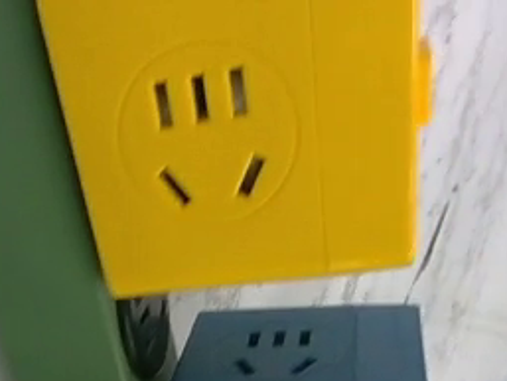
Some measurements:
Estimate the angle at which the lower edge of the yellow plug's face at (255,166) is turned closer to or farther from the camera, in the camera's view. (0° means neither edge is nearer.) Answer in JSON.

{"direction": "farther", "degrees": 22}

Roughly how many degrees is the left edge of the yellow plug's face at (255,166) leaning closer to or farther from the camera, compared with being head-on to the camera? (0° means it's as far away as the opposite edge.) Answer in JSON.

{"direction": "farther", "degrees": 6}

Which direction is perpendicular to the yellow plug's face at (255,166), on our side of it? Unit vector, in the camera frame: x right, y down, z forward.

[-0.09, 0.39, -0.92]

